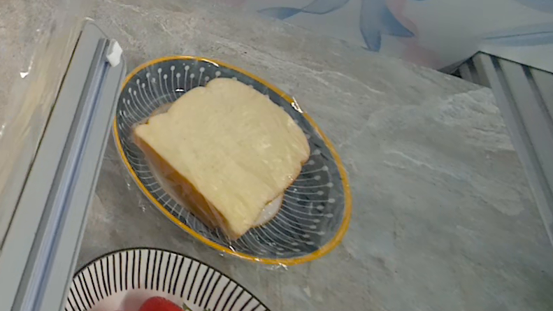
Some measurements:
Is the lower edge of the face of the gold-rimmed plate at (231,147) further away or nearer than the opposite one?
Nearer.
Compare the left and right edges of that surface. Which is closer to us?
The left edge.
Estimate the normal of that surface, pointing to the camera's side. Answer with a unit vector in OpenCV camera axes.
[0.47, -0.54, -0.70]
